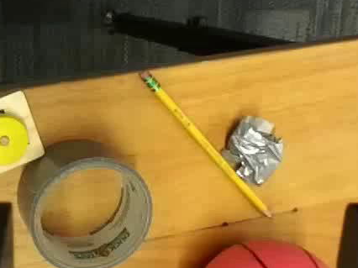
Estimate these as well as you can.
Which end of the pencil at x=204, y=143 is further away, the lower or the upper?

Lower.

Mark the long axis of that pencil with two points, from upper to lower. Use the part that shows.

x=141, y=71 and x=270, y=218

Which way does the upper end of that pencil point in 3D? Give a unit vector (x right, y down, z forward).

[-0.59, -0.68, -0.44]

